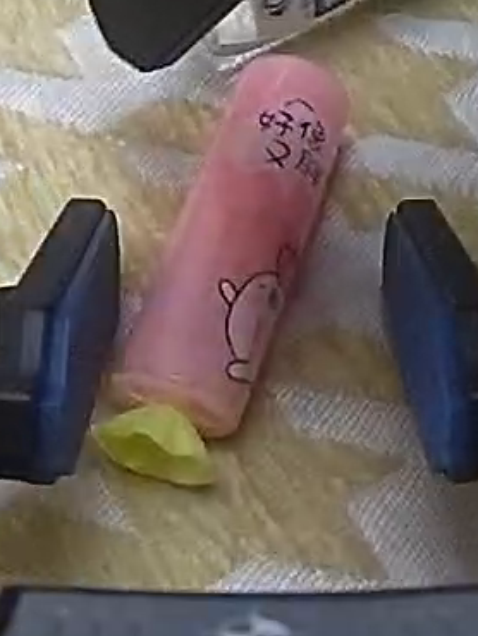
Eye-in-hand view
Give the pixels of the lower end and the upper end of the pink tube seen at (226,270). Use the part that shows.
(138,477) and (312,62)
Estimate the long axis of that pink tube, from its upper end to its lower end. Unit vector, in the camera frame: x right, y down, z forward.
(-0.35, 0.88, -0.33)
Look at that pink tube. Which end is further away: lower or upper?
upper
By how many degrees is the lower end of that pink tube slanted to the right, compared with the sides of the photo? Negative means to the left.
-23
